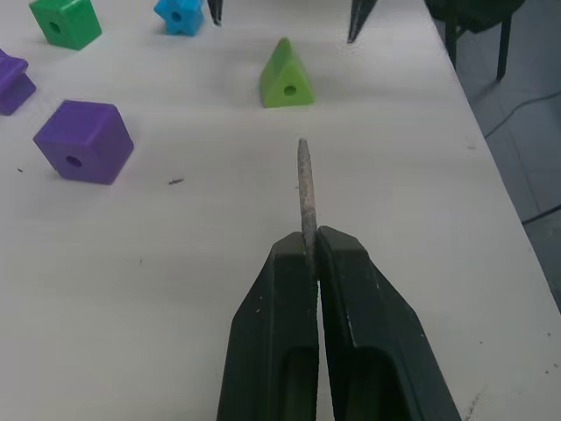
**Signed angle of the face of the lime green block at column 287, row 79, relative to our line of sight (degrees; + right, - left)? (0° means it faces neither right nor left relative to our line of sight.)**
10

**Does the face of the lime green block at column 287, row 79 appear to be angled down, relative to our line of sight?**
Yep

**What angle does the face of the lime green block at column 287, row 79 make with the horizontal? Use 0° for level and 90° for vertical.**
84 degrees

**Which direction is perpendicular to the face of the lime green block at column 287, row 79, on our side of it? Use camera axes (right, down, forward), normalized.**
[0.14, 0.72, -0.68]

